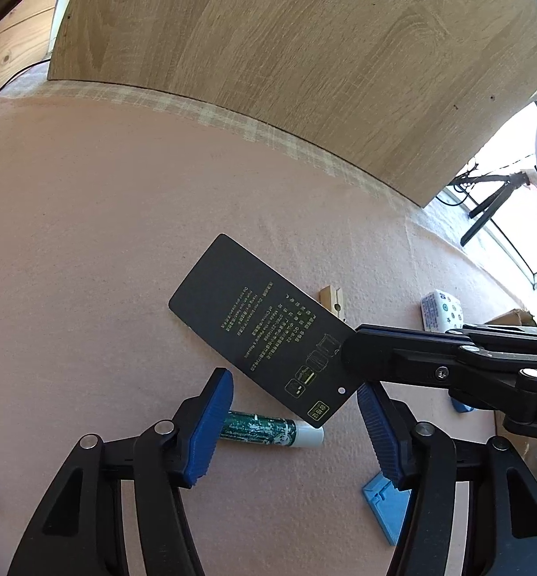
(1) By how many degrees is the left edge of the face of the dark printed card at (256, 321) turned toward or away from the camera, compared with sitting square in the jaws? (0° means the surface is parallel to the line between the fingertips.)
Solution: Away by 16°.
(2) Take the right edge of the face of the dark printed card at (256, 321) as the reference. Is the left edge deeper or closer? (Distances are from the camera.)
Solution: Deeper.
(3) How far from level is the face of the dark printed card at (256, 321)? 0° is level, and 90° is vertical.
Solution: 52°.
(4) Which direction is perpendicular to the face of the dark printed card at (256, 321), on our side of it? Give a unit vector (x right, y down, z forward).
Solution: x=-0.36, y=0.00, z=-0.93
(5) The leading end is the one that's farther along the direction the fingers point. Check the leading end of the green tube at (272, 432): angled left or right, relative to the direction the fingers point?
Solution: Right.
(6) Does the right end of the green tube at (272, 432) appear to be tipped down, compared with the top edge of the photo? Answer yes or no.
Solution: Yes.
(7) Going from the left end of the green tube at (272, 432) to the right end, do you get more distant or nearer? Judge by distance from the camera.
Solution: More distant.
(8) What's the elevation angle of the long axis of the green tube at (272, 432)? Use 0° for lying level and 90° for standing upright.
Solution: 4°.
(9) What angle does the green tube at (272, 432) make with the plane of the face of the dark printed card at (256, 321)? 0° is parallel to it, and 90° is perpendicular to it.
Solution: 39°.
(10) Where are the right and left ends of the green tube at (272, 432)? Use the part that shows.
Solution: (324, 438) and (221, 423)
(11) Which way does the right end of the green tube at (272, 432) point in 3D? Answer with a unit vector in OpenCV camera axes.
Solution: x=0.87, y=0.37, z=0.33
